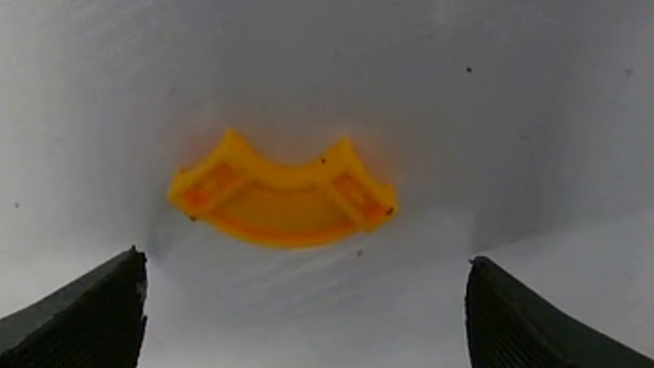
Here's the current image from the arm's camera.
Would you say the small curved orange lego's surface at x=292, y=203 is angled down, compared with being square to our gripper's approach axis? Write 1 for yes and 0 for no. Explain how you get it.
Normal (right, down, forward): (-0.01, 0.41, -0.91)
Fingers: (0.02, -0.77, 0.63)
Result: 0
